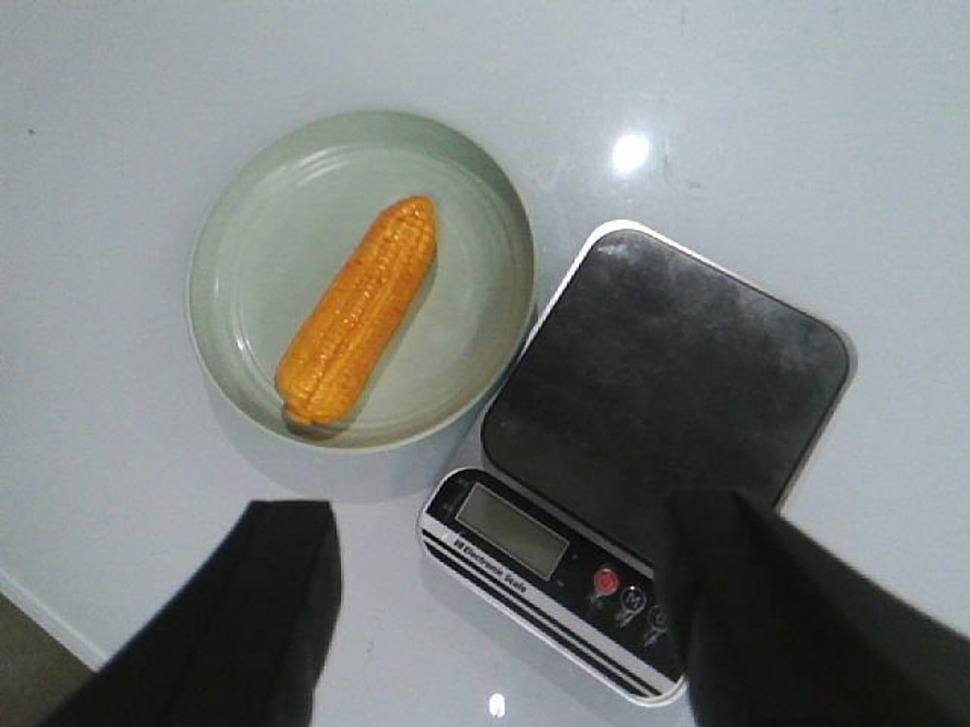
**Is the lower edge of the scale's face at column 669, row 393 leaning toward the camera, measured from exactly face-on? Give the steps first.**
Normal (right, down, forward): [-0.12, -0.21, -0.97]
Result: Yes.

